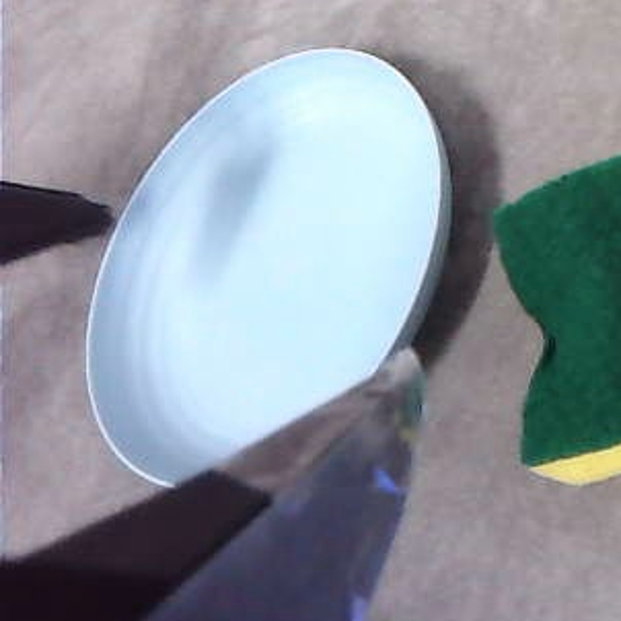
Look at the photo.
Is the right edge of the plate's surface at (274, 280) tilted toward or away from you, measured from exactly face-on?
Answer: toward
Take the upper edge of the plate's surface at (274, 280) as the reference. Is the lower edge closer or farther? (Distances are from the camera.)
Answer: closer
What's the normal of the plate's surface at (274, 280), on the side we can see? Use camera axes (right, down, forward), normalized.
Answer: (-0.70, -0.27, -0.65)
